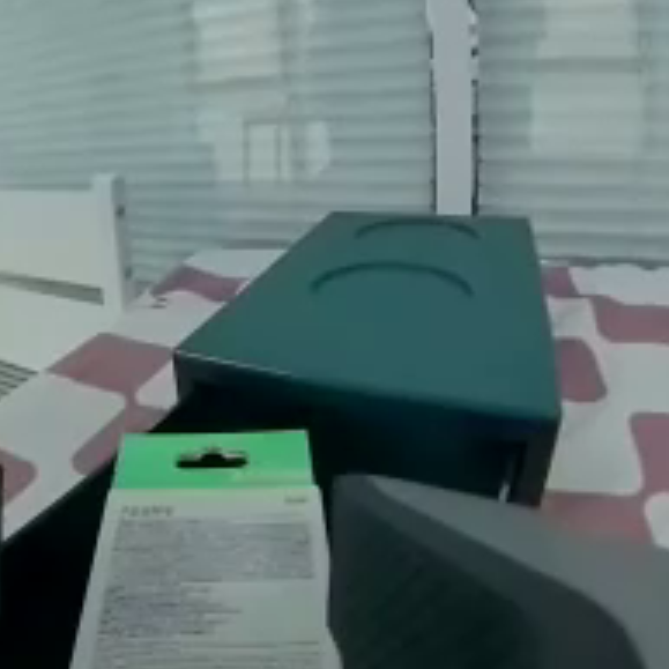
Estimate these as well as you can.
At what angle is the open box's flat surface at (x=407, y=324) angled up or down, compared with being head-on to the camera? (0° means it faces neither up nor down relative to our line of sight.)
up by 63 deg

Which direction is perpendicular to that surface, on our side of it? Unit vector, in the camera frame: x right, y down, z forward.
x=-0.01, y=-0.88, z=-0.47

